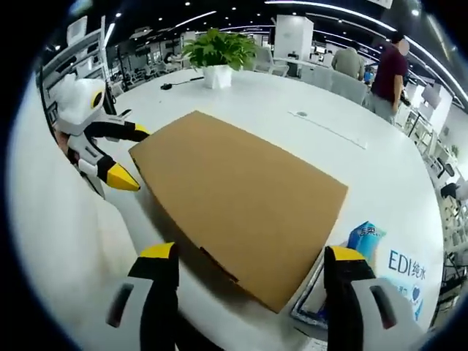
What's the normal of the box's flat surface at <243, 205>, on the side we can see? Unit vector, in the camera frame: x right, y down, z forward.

(-0.04, -0.67, -0.74)

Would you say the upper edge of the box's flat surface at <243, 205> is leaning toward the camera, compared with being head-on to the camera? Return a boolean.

false

